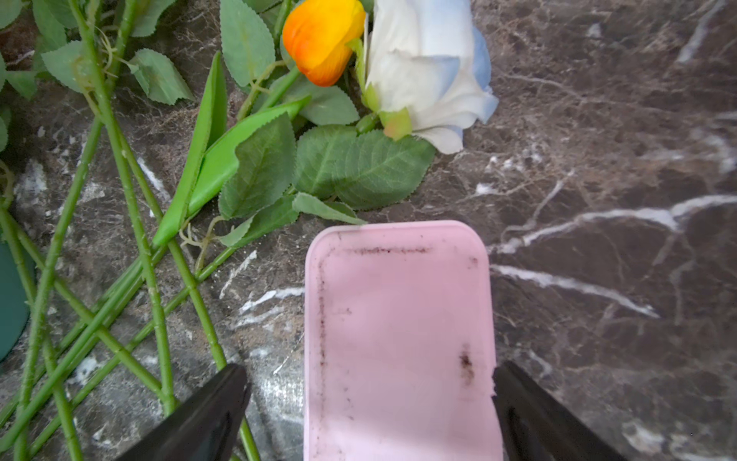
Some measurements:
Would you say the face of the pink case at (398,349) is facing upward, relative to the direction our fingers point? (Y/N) Y
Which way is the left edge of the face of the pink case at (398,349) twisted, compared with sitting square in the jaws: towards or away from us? away
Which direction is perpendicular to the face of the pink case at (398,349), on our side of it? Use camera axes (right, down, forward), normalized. (-0.15, -0.10, -0.98)
